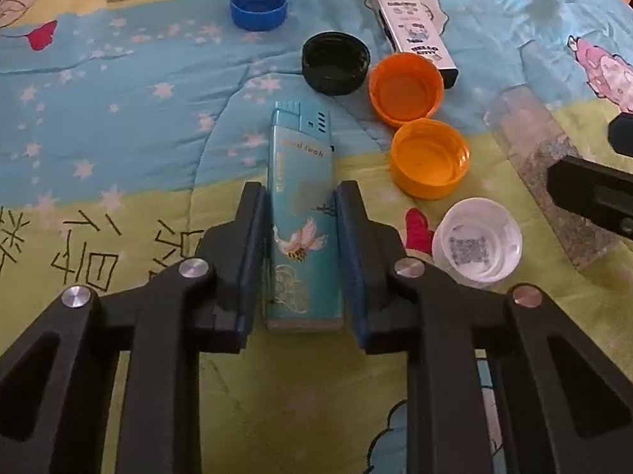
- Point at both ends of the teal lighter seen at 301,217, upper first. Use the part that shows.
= 297,101 and 307,331
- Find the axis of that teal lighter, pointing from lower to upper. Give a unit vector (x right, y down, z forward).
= [-0.06, -0.95, 0.30]
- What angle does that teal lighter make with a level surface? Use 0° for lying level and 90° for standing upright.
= 5 degrees
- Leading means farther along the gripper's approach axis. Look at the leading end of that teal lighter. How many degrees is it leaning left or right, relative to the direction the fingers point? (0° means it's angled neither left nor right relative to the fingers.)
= left by 3 degrees
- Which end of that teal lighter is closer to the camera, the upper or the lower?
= lower
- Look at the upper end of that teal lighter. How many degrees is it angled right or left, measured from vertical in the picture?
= left by 2 degrees
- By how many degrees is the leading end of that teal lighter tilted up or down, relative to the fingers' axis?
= up by 36 degrees
